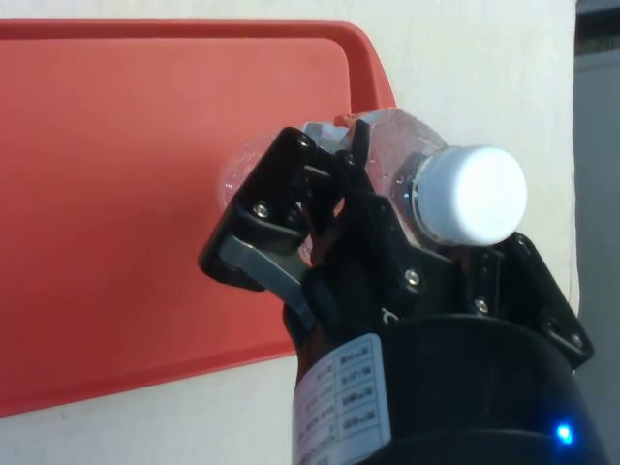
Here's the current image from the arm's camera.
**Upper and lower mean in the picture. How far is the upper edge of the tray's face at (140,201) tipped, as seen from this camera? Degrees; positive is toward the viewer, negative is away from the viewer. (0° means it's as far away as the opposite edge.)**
4

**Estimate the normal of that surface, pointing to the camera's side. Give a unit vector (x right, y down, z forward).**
(0.38, 0.11, -0.92)

